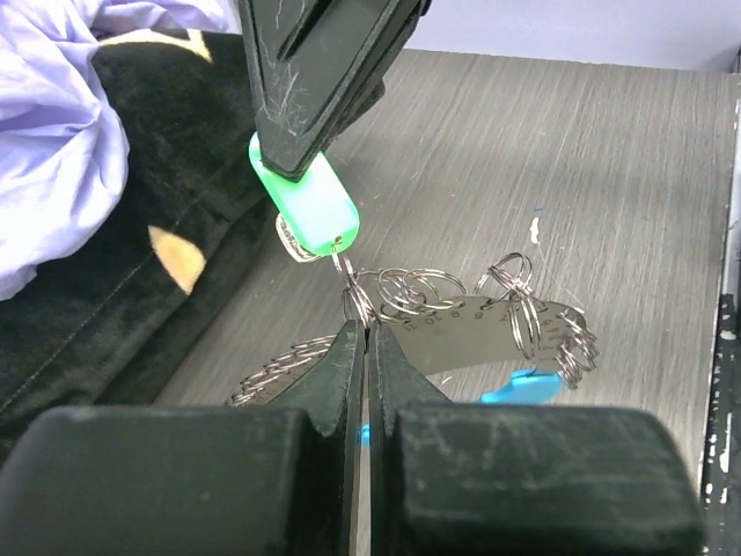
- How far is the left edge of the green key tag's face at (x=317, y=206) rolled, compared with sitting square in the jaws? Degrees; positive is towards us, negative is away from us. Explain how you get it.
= Normal (right, down, forward): x=0.11, y=-0.10, z=-0.99
Line between the fingertips: x=1.00, y=0.01, z=0.01
Result: 6
